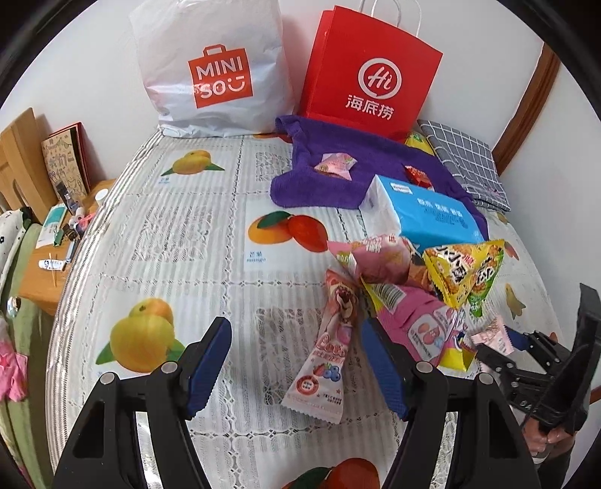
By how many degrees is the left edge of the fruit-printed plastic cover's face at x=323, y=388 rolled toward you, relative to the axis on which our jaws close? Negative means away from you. -4
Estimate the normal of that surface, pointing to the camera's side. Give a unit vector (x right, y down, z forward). (-0.04, -0.68, -0.73)
